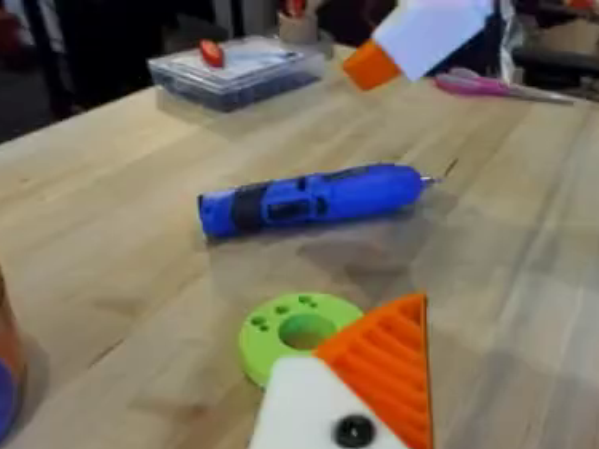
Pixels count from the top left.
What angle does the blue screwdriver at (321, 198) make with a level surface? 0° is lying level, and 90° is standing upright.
3 degrees
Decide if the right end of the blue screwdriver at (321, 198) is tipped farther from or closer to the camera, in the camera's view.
farther
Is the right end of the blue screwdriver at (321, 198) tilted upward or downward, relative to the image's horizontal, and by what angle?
10 degrees up
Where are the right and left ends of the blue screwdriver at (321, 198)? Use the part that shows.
(435, 178) and (200, 218)
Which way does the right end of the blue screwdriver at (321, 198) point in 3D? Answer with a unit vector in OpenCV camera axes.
x=0.97, y=-0.19, z=0.15
